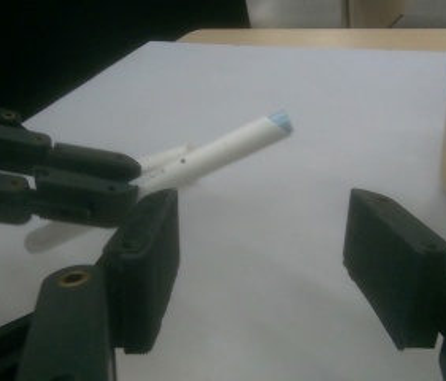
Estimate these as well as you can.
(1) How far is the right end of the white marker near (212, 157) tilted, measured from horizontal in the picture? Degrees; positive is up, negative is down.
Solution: 24
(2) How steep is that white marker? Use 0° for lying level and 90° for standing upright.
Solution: 10 degrees
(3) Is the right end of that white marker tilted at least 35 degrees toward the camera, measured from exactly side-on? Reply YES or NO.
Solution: NO
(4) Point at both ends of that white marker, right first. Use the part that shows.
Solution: (289, 122) and (135, 192)
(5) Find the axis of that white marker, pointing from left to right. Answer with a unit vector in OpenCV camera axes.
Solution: [0.89, -0.38, -0.24]
